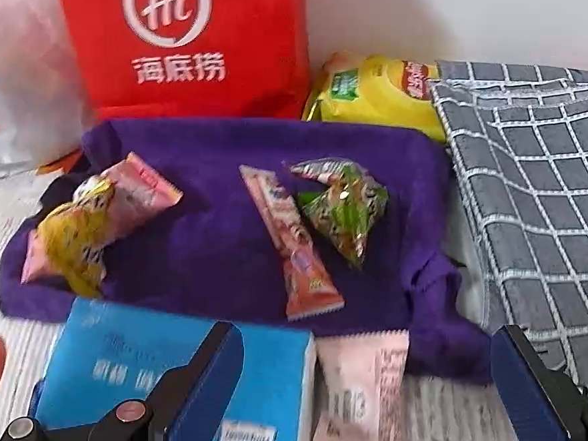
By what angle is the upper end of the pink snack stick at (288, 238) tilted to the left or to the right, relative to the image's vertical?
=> left by 23 degrees
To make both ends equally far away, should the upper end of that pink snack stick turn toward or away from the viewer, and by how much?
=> turn it toward the viewer by 24 degrees
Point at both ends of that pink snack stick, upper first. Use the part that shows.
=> (256, 158) and (322, 316)
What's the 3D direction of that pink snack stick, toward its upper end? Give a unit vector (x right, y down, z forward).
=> (-0.36, -0.83, 0.42)
